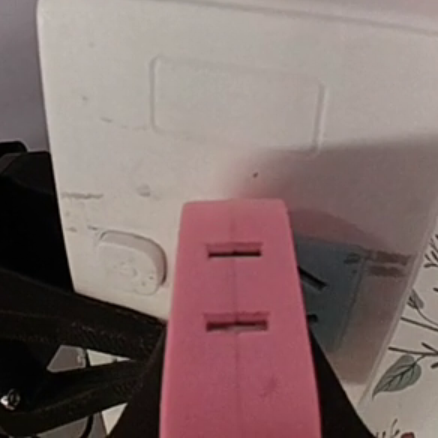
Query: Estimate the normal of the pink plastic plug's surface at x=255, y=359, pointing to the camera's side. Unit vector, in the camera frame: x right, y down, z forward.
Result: (0.02, -0.72, -0.69)
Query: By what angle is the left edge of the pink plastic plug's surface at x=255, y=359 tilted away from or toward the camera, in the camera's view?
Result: Toward by 4°
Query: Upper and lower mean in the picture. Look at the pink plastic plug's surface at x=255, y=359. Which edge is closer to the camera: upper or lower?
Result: Lower
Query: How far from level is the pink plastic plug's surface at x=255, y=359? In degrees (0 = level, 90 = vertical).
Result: 67°
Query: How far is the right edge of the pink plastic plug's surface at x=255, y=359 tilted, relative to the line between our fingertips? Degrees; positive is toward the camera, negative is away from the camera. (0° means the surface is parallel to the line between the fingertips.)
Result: -3
